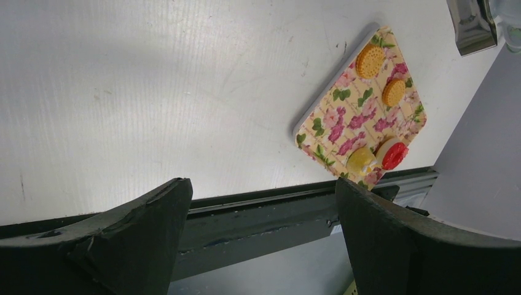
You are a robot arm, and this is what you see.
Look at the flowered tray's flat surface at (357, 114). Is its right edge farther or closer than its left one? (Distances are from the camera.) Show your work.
Normal (right, down, forward): [0.48, 0.47, -0.74]
Result: Farther.
